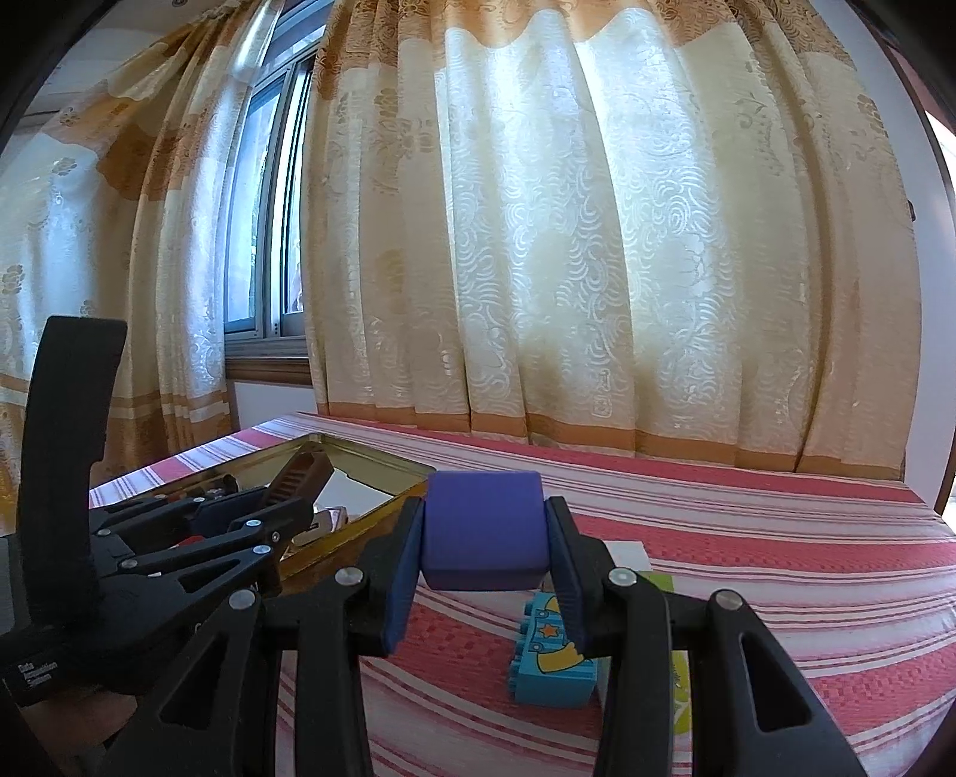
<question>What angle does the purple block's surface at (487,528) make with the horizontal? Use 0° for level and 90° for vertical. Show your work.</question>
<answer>Normal (right, down, forward): x=-0.01, y=-0.76, z=-0.65
Up: x=0.00, y=-0.98, z=-0.20
Result: 29 degrees.</answer>
